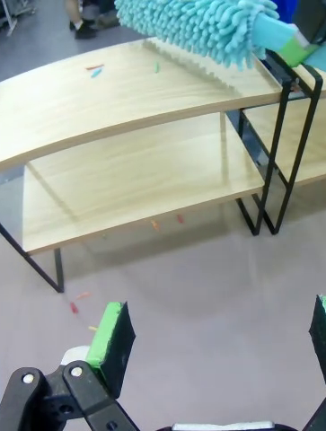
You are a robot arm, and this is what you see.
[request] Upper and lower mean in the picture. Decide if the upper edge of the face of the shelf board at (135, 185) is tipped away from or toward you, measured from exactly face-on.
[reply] Away.
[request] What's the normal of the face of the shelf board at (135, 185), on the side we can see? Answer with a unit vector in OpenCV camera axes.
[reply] x=-0.12, y=-0.54, z=-0.83
